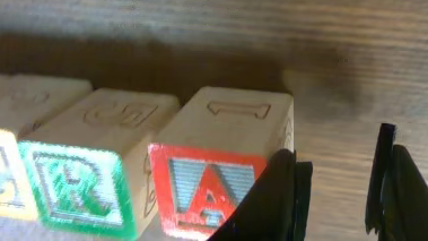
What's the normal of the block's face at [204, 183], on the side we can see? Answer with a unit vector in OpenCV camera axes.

(-0.39, 0.46, -0.80)

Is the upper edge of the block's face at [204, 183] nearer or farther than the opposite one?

nearer

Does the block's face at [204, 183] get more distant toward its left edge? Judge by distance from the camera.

yes

